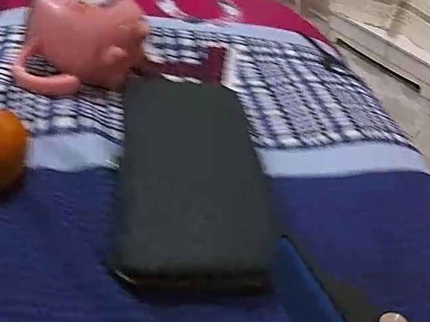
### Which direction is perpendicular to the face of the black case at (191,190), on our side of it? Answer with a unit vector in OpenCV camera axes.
(0.17, -0.74, -0.65)

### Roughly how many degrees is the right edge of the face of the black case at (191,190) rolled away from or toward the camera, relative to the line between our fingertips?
Away by 1°.

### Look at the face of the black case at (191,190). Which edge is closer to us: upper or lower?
Lower.

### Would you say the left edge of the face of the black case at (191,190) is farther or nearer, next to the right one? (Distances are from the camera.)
Nearer.

